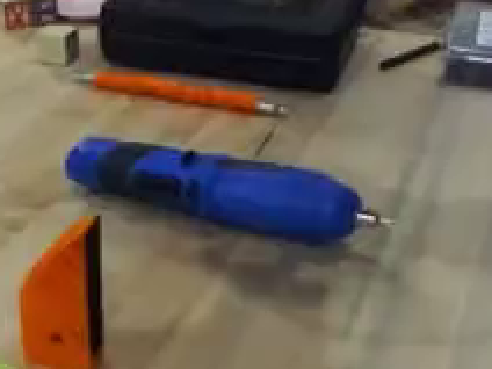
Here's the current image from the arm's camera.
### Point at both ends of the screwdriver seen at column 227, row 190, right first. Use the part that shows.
column 390, row 224 and column 67, row 156

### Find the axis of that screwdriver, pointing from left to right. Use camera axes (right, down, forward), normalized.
x=0.93, y=0.20, z=-0.31

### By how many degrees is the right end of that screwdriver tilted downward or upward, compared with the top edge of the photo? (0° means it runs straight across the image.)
Downward by 12 degrees.

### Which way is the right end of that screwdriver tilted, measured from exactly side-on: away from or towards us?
Towards us.

